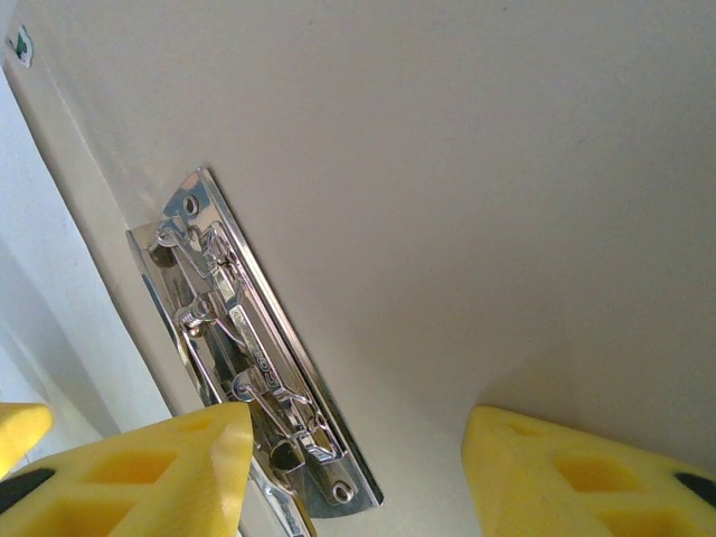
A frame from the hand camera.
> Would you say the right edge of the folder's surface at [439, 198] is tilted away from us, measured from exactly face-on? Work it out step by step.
Normal (right, down, forward): (-0.57, 0.22, -0.79)
Result: no
